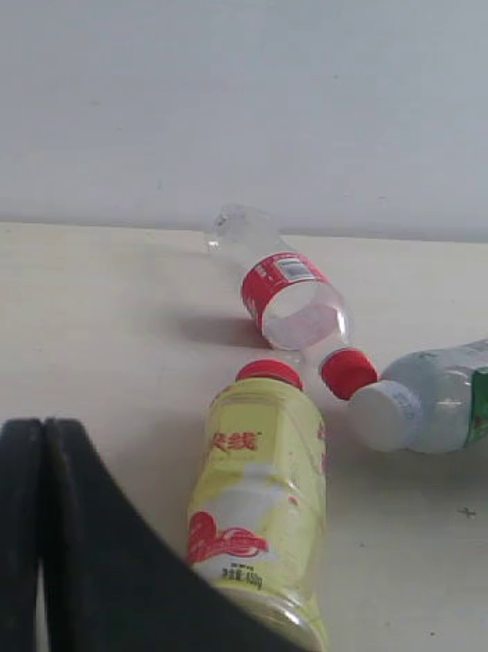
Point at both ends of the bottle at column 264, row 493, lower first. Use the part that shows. column 258, row 641 and column 268, row 359
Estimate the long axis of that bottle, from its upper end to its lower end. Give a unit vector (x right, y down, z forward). [-0.05, 0.50, -0.86]
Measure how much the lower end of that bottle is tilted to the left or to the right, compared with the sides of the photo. left by 2°
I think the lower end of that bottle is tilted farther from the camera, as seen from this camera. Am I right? no
